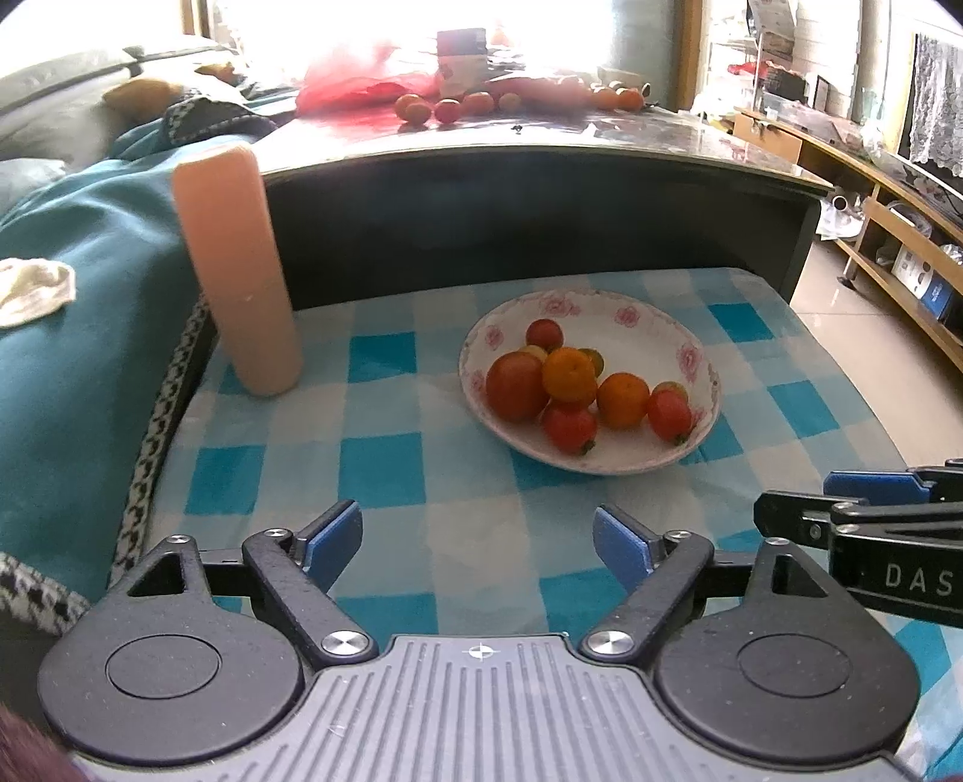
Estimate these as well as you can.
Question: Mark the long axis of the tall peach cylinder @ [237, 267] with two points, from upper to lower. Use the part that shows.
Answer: [205, 139] and [281, 393]

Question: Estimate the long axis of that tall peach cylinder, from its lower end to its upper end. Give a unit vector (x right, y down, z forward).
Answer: x=0.00, y=-0.72, z=-0.69

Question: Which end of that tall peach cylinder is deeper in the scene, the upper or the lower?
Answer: lower

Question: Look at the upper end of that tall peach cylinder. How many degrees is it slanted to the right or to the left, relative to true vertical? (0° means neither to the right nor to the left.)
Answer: right by 3 degrees

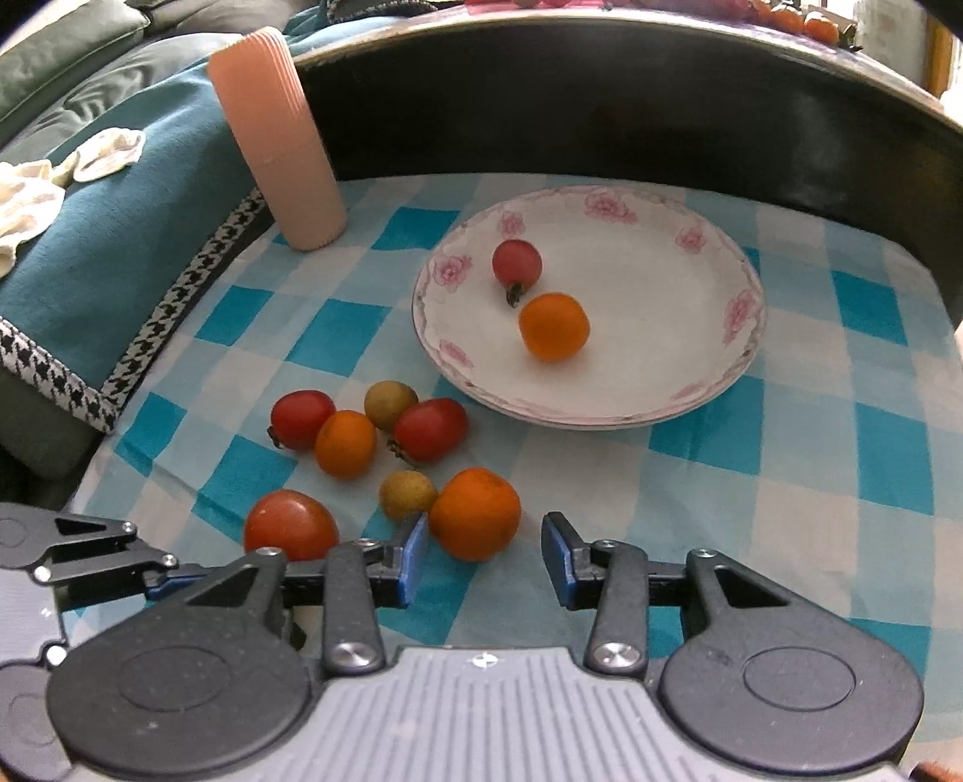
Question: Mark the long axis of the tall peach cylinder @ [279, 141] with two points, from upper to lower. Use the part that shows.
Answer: [239, 39] and [324, 245]

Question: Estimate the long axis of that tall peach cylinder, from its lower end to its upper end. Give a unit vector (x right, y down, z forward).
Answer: x=-0.13, y=-0.58, z=-0.81

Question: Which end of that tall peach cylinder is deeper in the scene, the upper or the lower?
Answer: lower

